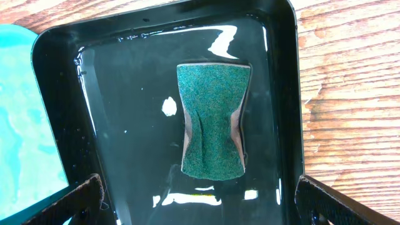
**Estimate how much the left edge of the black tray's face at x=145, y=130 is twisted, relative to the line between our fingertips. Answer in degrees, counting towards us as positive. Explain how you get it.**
Normal (right, down, forward): x=-0.09, y=0.21, z=-0.97
Line between the fingertips: x=1.00, y=0.01, z=0.00
Result: -5

